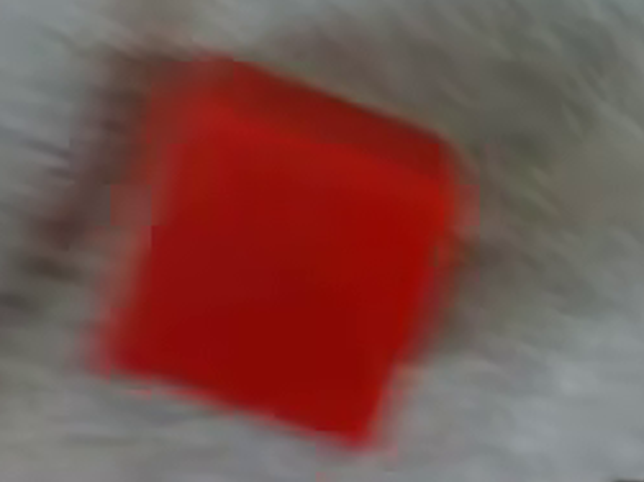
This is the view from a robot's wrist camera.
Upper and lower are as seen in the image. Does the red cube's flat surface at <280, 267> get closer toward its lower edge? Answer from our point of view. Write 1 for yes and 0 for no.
0
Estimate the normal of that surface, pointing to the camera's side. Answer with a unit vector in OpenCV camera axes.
[-0.06, 0.20, -0.98]
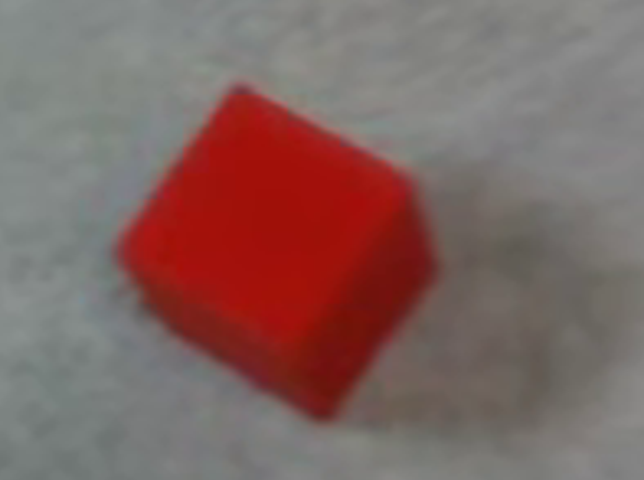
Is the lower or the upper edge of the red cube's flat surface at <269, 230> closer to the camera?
the lower edge
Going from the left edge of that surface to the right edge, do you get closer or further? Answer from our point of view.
closer
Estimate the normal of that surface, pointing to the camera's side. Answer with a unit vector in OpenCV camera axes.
[-0.21, -0.39, -0.89]
